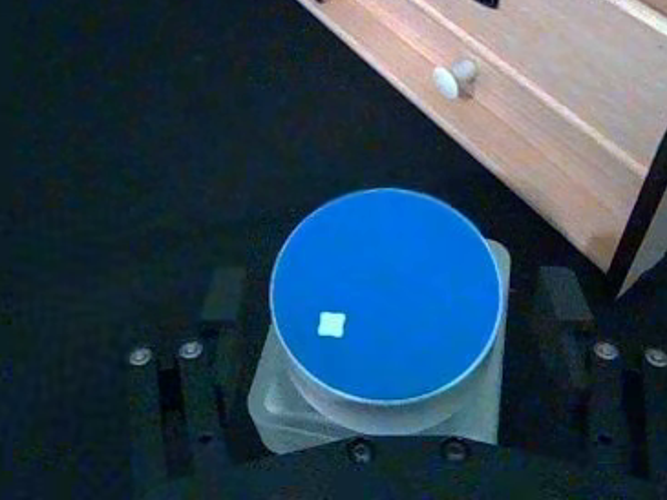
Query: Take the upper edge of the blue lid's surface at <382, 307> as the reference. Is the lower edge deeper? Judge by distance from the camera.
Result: No
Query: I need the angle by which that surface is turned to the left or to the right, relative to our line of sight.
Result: To the left by 2°
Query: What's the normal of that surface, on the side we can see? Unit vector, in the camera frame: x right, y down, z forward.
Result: x=-0.09, y=-0.49, z=-0.87
